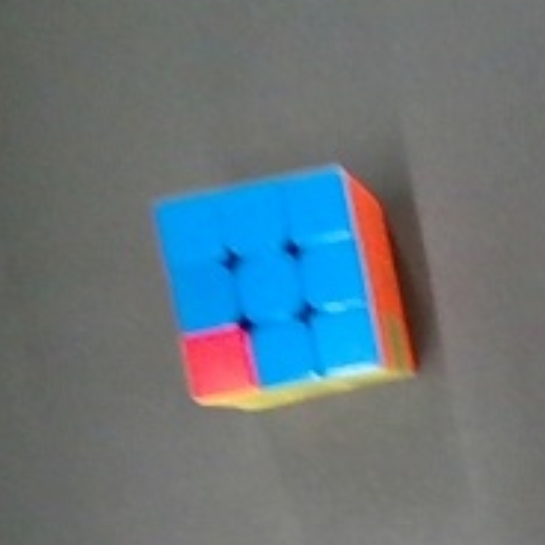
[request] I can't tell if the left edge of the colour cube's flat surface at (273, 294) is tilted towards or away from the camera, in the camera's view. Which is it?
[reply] Away
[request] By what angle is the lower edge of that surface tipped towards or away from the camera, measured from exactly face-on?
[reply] Towards by 7 deg
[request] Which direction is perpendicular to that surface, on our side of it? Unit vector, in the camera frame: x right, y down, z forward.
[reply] (-0.25, -0.14, -0.96)
